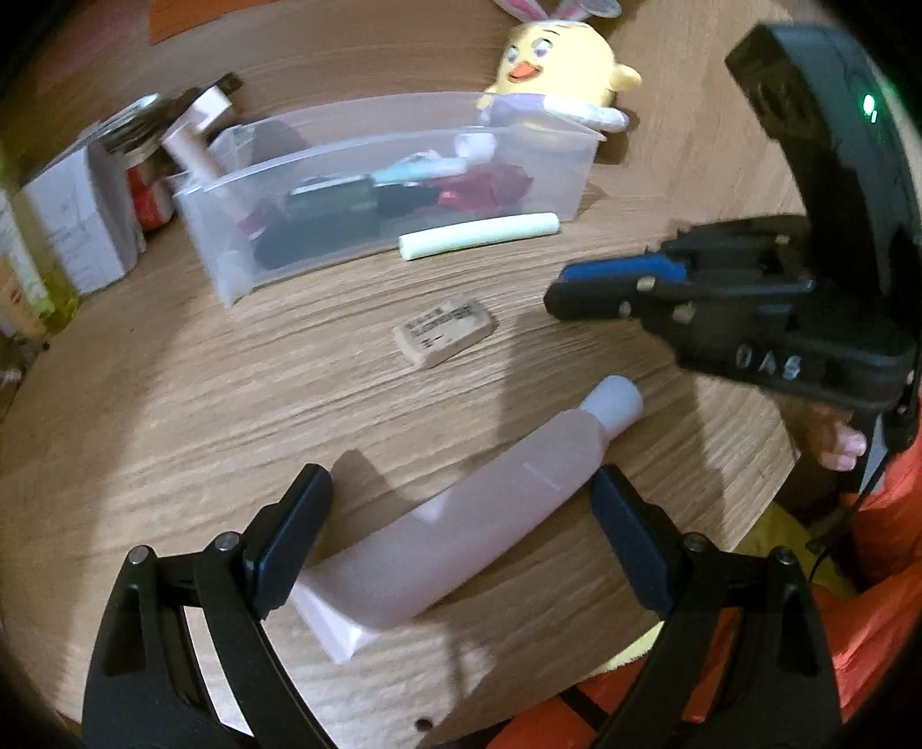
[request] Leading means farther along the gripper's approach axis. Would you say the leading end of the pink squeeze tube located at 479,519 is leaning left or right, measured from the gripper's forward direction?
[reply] right
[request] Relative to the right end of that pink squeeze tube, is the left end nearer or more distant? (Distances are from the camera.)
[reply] nearer
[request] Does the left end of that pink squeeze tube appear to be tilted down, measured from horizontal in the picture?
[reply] yep
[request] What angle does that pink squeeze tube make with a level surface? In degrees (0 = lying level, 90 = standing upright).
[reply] 4°
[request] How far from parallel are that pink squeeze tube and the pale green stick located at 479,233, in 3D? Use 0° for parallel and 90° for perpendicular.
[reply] 14°
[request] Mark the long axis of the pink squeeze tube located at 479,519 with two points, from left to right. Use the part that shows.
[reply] 307,628 and 635,384
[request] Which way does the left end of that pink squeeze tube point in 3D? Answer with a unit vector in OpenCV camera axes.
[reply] [-0.80, 0.50, -0.34]
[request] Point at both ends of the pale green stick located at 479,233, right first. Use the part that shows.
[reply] 560,222 and 399,250
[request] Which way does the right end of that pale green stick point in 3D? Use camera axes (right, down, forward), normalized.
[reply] [0.91, -0.30, 0.27]
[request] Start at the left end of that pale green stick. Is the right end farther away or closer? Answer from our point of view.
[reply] farther away
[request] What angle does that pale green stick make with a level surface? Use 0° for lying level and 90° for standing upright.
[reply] 0°
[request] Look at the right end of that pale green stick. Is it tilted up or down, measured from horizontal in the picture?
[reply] up
